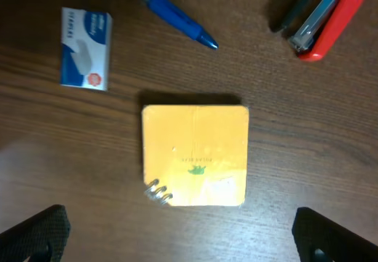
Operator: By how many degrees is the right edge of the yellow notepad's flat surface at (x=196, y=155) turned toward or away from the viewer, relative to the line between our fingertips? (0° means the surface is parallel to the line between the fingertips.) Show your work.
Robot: Normal (right, down, forward): (0.09, 0.17, -0.98)
Line between the fingertips: (1.00, 0.01, 0.02)
Result: 4° away
